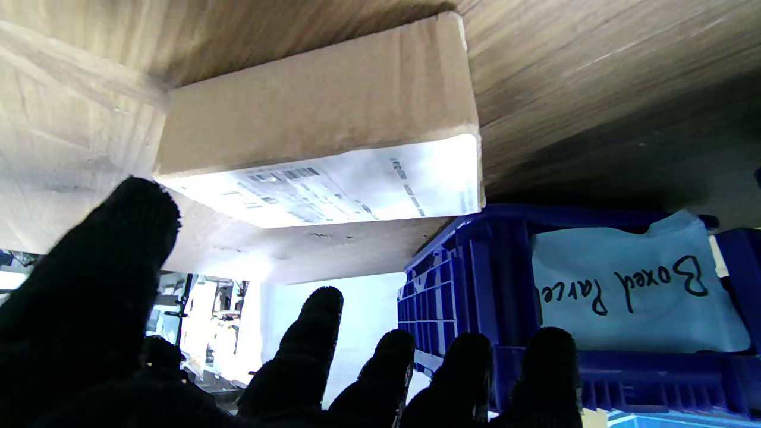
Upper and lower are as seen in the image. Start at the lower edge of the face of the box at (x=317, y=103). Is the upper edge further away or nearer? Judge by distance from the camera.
Further away.
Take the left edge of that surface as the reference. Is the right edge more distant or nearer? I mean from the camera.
Nearer.
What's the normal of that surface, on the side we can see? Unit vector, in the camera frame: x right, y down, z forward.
(-0.30, -0.26, -0.92)
